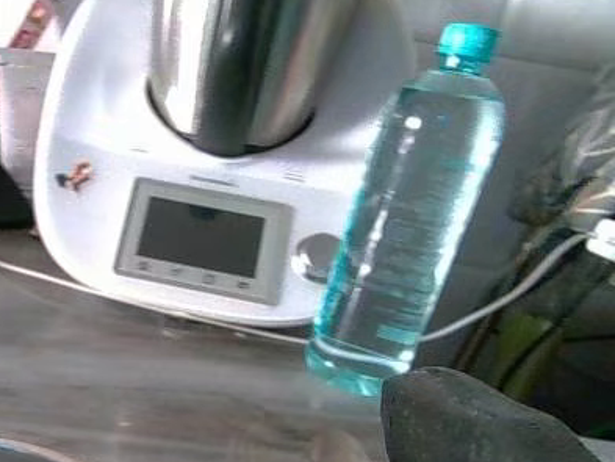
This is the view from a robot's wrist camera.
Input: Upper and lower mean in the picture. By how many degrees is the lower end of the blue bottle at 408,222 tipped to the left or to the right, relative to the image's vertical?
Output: 19 deg left.
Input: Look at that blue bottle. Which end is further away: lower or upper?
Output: Lower.
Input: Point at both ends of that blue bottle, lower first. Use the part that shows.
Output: 350,391 and 475,25
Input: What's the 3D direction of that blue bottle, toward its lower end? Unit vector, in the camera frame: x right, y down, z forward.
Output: (-0.23, 0.95, 0.22)
